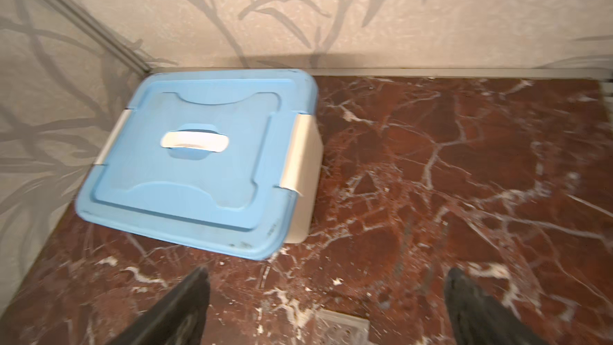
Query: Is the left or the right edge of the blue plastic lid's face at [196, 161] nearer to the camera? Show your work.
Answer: Normal (right, down, forward): [-0.30, -0.33, -0.89]
Result: The right edge.
